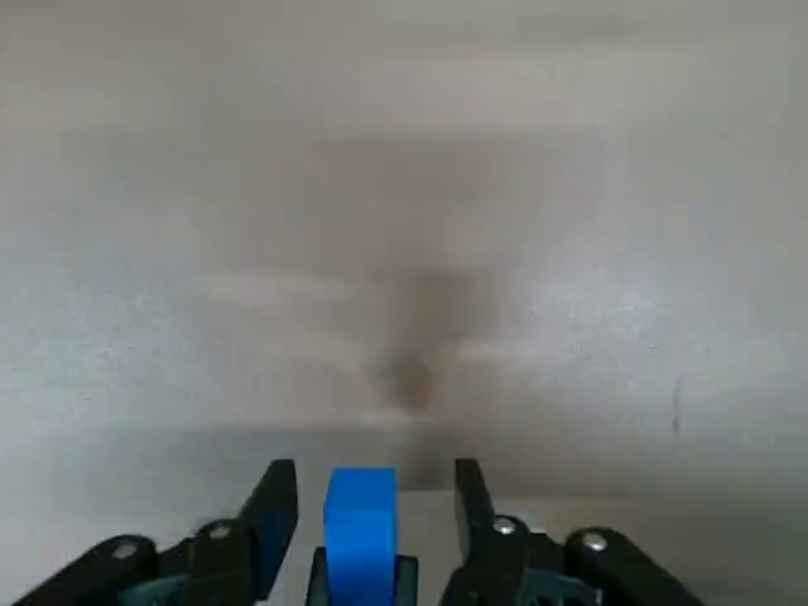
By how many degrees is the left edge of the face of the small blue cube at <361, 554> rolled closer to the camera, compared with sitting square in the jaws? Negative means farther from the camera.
7
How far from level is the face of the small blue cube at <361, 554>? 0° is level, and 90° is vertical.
13°
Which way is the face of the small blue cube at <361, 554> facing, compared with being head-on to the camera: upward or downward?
Down
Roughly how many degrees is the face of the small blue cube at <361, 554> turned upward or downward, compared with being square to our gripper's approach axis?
Down by 4°
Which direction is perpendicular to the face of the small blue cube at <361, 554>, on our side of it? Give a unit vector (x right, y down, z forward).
[0.11, 0.18, -0.98]
